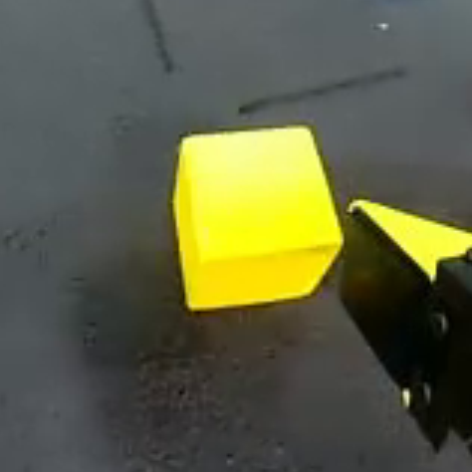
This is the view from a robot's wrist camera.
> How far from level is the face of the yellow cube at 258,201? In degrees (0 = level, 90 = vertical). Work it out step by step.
Normal (right, down, forward): x=0.14, y=-0.43, z=-0.89
Up: x=0.15, y=-0.45, z=-0.88
Result: 1°
